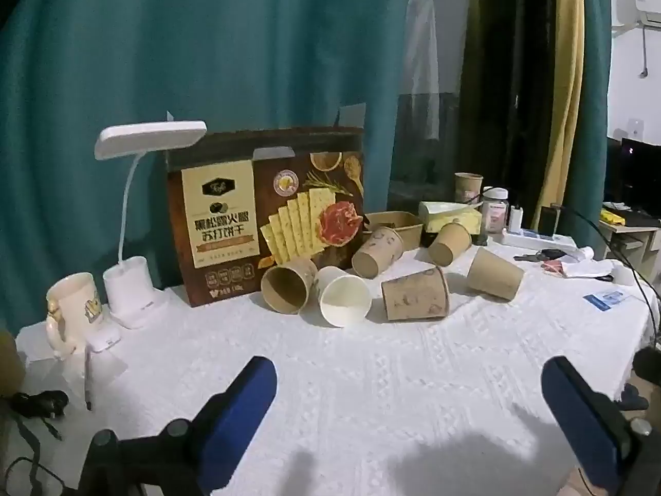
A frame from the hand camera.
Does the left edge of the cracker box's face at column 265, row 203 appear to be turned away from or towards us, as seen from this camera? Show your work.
Normal (right, down, forward): x=0.43, y=0.30, z=-0.85
Result: Towards us
